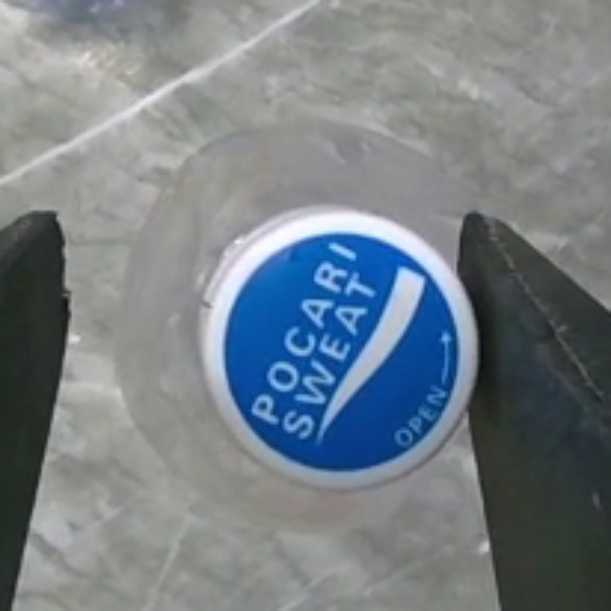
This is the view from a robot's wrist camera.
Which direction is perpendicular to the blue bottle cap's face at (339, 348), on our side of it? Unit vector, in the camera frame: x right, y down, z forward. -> (-0.24, 0.03, -0.97)
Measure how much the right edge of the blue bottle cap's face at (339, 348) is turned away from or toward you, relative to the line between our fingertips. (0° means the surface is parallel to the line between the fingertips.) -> 14 deg toward
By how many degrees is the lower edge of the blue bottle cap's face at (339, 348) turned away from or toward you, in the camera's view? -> 4 deg away
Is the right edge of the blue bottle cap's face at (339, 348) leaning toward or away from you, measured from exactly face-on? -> toward
